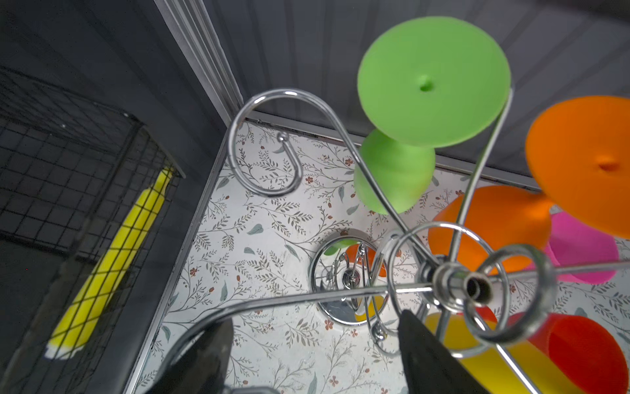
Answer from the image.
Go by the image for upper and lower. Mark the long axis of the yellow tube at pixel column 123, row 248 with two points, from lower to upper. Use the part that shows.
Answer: column 57, row 359 and column 170, row 169
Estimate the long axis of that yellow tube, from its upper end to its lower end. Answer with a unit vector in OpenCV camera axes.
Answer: x=-0.13, y=0.83, z=-0.54
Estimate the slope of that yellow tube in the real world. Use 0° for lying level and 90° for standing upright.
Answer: 15°
